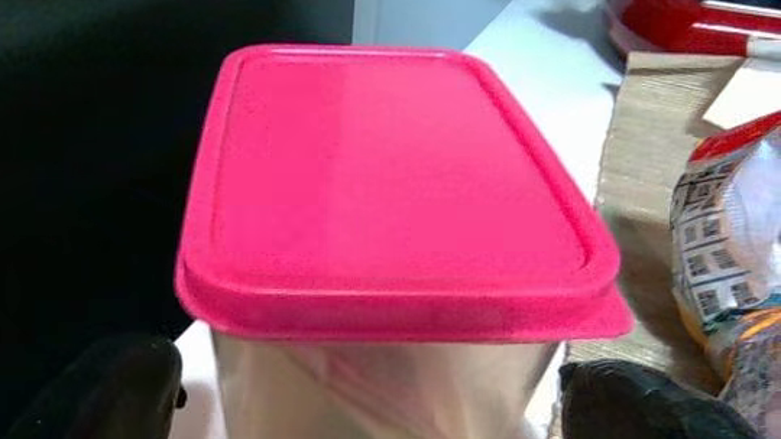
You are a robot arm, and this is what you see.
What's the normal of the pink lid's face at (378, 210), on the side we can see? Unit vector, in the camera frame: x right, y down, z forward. (0.10, -0.84, -0.54)
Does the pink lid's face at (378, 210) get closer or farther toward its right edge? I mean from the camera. Farther.
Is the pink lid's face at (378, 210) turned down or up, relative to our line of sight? Up.
